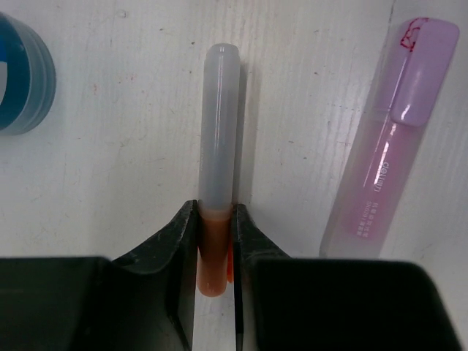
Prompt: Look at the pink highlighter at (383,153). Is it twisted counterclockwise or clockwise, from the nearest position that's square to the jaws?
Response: CW.

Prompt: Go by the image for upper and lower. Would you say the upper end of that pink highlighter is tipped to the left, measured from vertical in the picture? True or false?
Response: False.

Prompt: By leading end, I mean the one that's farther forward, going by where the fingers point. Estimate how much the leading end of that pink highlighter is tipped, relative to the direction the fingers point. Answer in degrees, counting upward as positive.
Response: 56

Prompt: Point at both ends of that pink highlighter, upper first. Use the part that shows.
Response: (432,18) and (343,265)

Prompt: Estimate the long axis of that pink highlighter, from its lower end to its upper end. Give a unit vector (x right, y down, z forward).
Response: [0.20, -0.94, -0.28]

